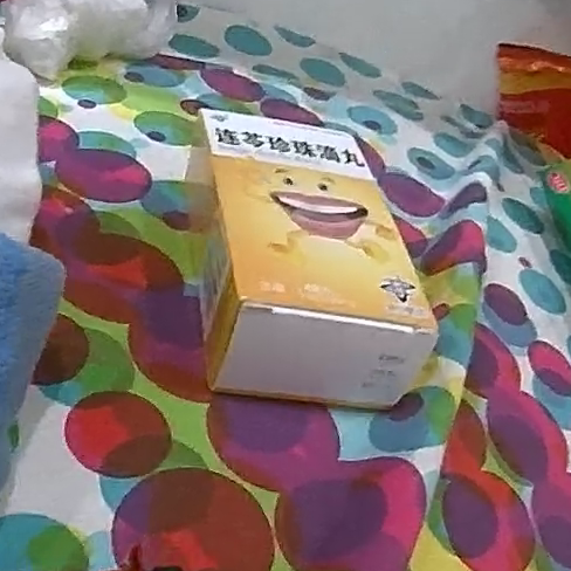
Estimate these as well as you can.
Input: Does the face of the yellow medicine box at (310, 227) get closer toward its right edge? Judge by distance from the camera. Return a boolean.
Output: False
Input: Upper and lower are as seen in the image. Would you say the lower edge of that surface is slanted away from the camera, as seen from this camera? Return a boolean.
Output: False
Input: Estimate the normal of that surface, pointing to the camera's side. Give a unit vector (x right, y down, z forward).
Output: [0.30, -0.72, -0.62]
